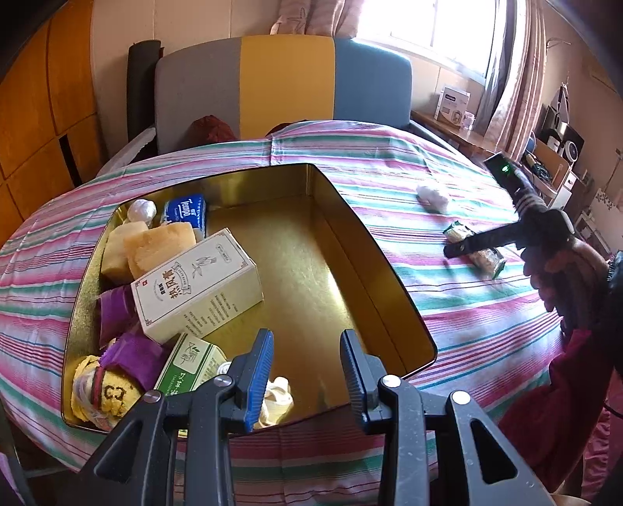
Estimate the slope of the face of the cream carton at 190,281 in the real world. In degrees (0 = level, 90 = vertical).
5 deg

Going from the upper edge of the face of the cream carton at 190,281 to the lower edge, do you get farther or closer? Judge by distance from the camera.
closer

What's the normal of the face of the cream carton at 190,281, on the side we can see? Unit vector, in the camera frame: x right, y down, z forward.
(0.04, -0.65, -0.76)

